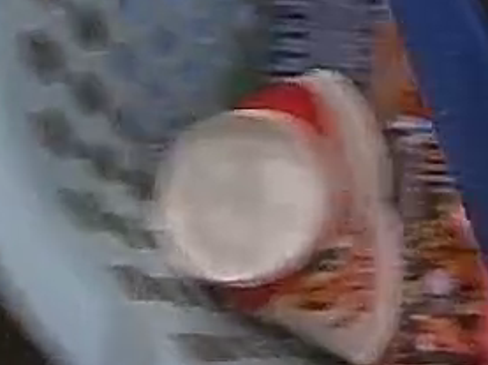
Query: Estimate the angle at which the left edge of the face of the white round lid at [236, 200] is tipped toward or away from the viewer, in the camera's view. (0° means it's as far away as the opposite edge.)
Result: 3 deg away from the viewer.
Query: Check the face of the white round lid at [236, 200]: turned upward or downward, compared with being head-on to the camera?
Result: Upward.
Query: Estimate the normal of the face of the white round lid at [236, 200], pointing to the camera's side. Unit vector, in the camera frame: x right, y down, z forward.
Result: x=-0.05, y=-0.39, z=-0.92
